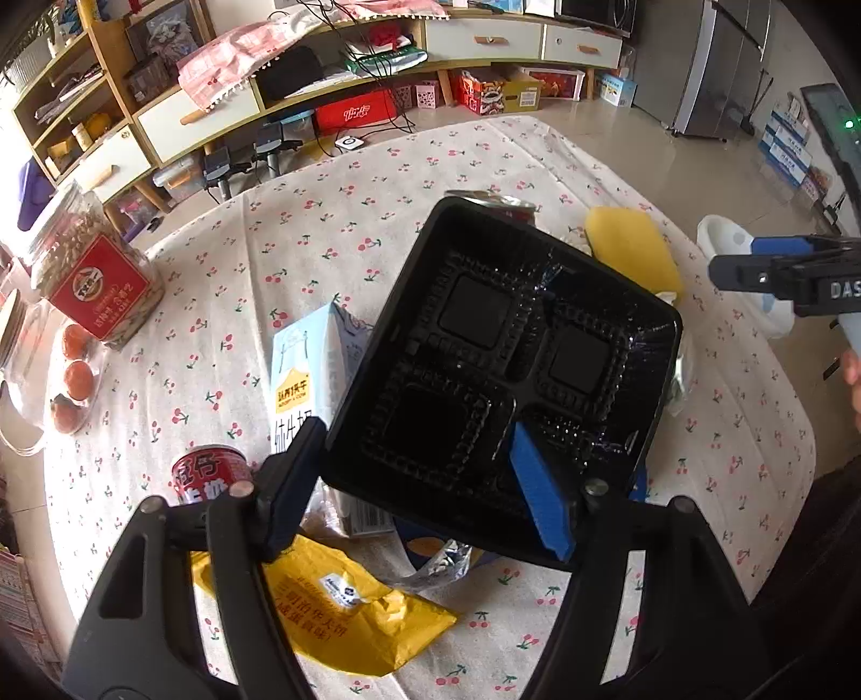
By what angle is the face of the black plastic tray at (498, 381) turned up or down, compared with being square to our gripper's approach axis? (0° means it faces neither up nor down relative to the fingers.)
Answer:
20° up
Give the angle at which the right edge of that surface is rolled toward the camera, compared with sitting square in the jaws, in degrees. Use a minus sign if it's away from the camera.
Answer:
2
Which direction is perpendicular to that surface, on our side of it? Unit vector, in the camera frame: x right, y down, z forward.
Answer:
[0.01, -0.06, -1.00]
